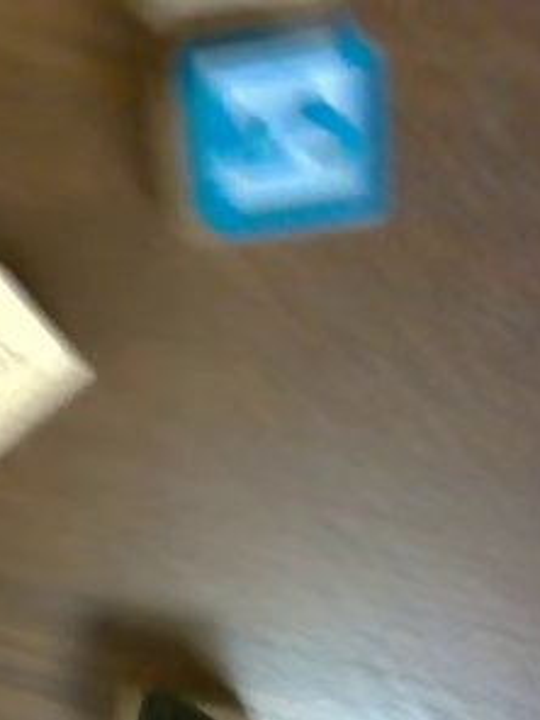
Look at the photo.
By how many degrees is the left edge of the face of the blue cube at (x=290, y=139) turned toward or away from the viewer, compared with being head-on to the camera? 17° toward.
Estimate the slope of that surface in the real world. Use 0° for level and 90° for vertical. 0°.
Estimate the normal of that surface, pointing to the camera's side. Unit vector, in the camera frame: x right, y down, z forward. [0.28, 0.14, -0.95]
